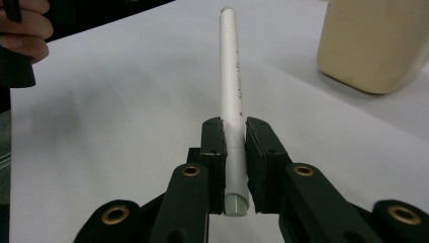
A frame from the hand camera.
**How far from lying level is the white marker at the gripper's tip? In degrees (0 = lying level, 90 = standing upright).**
13°.

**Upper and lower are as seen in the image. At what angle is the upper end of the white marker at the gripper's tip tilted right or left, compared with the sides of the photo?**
Left by 3°.

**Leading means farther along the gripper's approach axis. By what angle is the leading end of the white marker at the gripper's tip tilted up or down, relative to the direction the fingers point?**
Up by 41°.

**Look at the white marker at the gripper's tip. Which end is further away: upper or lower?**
The upper end.

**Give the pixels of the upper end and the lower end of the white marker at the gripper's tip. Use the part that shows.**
(x=228, y=7) and (x=237, y=216)

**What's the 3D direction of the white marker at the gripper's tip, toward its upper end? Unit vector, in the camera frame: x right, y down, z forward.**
[0.00, -0.86, 0.52]

